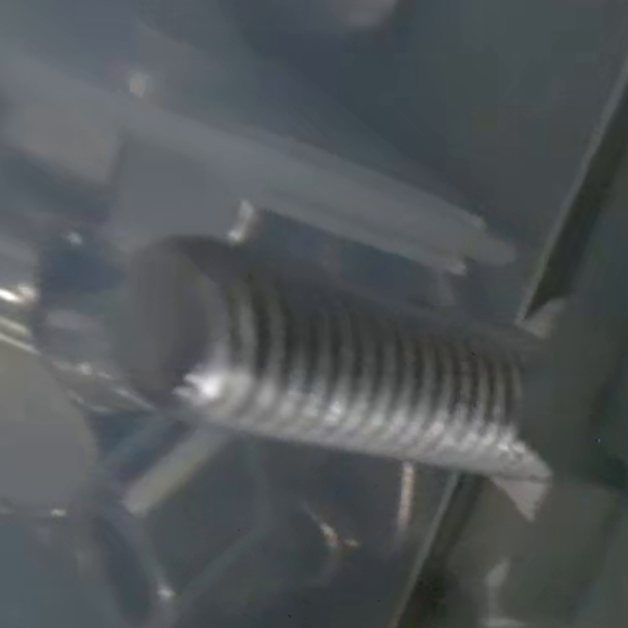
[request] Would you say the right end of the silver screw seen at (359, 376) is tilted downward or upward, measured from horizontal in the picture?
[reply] Down.
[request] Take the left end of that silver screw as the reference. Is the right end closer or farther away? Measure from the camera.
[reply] Farther away.
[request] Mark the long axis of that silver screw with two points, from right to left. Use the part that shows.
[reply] (556, 429) and (122, 313)
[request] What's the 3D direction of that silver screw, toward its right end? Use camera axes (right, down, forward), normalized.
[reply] [0.84, 0.21, 0.50]
